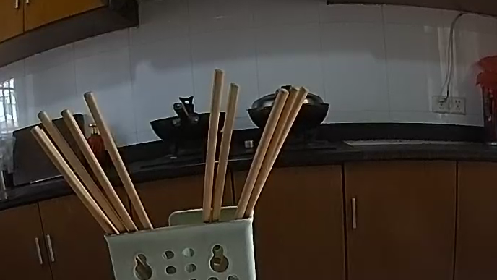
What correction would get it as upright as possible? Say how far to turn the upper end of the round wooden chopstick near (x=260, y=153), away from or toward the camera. Turn it 21° away from the camera.
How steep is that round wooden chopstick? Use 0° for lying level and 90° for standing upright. 60°.
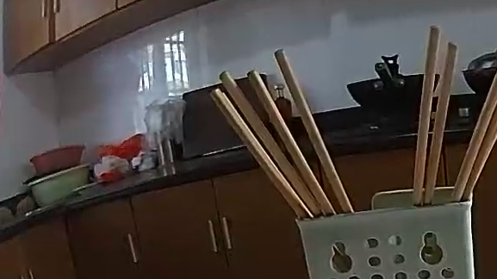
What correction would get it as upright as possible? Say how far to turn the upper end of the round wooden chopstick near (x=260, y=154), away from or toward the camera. Turn it 10° away from the camera.
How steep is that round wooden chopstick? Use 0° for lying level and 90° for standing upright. 61°.
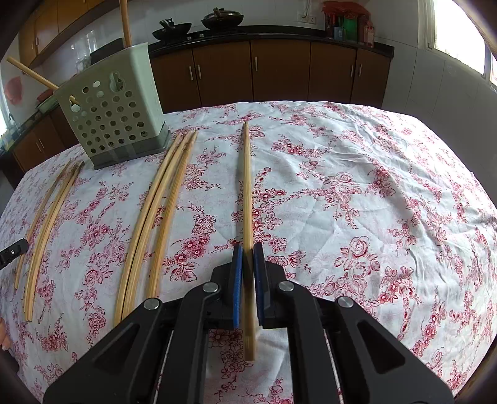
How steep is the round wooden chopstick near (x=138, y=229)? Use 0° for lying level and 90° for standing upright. 0°.
